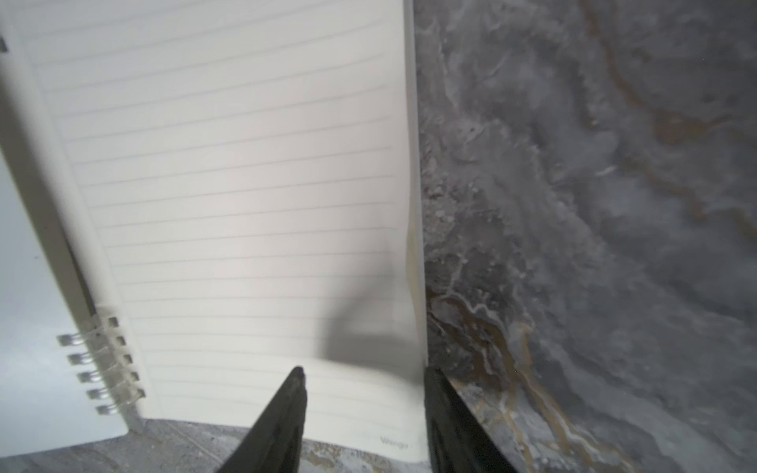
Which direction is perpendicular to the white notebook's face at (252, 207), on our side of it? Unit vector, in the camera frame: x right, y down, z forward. x=-0.11, y=0.29, z=-0.95
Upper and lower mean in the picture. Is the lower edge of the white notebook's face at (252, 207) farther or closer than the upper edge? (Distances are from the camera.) farther
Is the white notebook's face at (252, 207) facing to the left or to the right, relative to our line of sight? to the left
